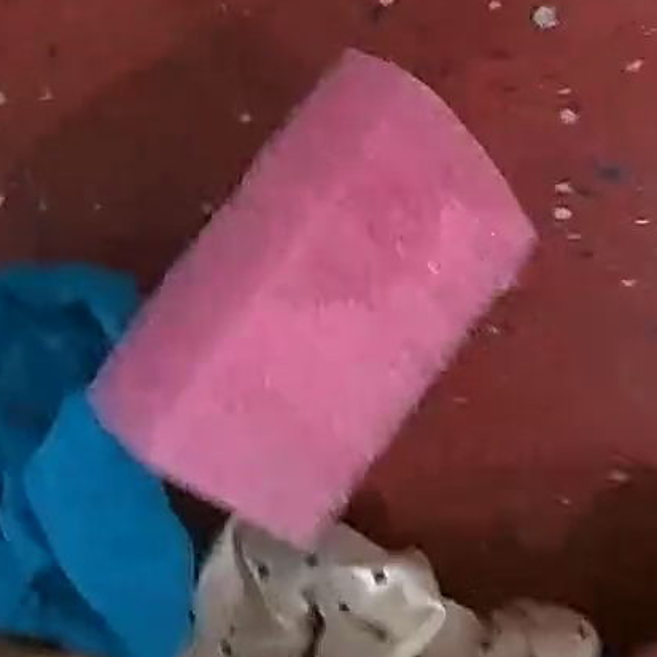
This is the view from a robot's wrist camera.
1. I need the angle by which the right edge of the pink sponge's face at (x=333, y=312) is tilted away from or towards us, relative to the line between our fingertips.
29° away from us
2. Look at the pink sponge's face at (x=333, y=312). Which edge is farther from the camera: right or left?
The right edge
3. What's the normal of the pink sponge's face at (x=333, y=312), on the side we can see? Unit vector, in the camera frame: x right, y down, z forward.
x=0.49, y=0.33, z=-0.80
